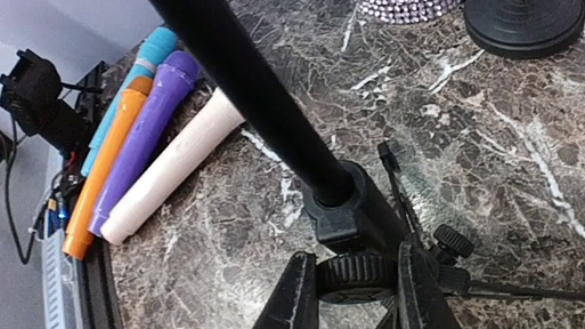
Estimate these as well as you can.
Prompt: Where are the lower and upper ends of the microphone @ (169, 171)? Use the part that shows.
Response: (107, 240) and (234, 103)

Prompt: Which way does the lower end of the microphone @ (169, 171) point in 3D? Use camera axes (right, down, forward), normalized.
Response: [-0.68, 0.73, 0.01]

